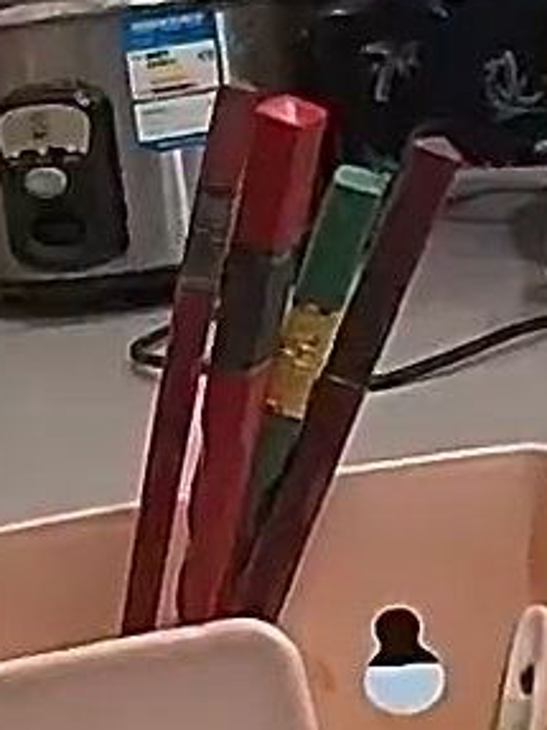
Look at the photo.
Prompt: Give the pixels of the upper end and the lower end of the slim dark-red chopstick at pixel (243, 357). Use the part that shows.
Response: (295, 97) and (196, 620)

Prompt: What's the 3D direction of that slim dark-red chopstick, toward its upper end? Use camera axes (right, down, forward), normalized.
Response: (0.15, -0.78, -0.61)

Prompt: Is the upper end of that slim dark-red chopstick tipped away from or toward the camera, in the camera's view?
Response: toward

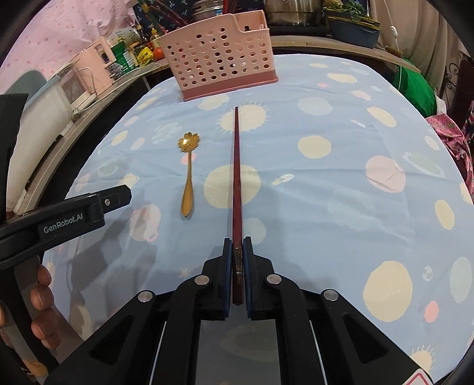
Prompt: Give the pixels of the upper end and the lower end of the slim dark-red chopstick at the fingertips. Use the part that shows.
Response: (236, 106) and (238, 305)

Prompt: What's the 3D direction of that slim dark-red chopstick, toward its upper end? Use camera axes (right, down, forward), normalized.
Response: (-0.01, -0.77, 0.63)

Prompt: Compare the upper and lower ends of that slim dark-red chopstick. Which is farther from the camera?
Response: upper

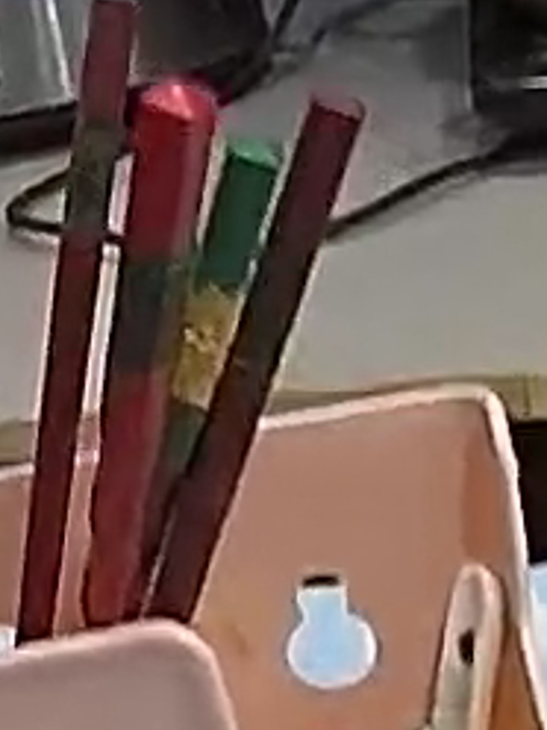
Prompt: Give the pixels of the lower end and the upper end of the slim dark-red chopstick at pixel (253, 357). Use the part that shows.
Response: (163, 618) and (344, 98)

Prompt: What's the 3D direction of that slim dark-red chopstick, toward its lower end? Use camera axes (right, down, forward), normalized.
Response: (-0.30, 0.86, 0.41)

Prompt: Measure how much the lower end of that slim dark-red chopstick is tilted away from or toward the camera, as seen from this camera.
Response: 25° away

